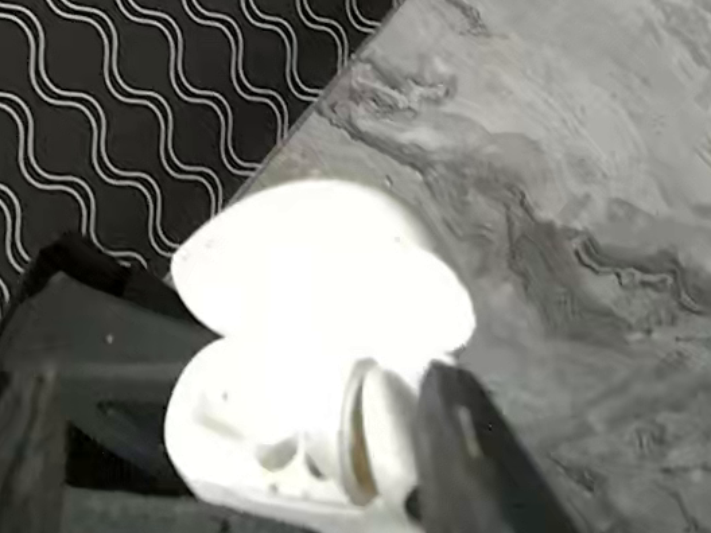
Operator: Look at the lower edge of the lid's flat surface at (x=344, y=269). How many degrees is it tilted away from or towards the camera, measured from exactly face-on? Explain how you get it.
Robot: Normal (right, down, forward): [-0.39, -0.09, -0.92]
Result: 6° towards the camera.
